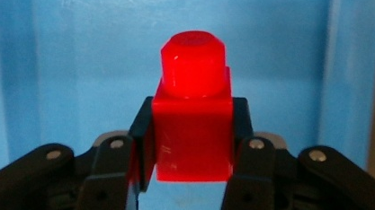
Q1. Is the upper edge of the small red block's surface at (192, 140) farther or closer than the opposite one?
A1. Closer.

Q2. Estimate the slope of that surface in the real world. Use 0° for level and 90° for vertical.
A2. 1 degree.

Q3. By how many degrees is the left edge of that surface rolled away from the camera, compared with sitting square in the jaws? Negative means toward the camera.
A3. 1

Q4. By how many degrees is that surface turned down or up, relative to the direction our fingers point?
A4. 5 degrees down.

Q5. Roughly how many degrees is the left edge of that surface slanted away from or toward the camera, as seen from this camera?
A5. 5 degrees away.

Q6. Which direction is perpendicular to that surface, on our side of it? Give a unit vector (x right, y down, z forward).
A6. [-0.10, 0.44, -0.89]

